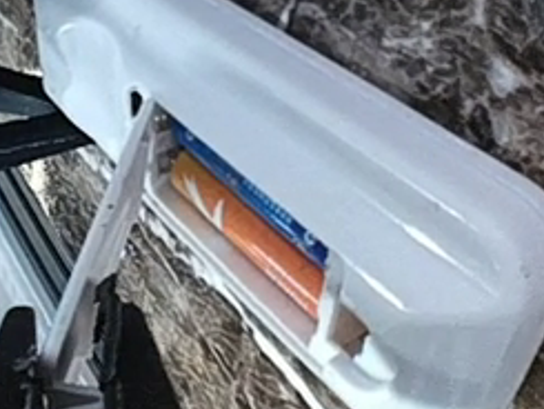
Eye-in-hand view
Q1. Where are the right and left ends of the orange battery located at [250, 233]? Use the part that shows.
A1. [329, 303] and [173, 162]

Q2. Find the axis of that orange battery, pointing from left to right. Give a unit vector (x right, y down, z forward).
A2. x=0.62, y=0.52, z=-0.58

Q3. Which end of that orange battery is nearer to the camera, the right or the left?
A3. Right.

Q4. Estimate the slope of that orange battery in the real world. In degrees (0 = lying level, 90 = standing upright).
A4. 1°.

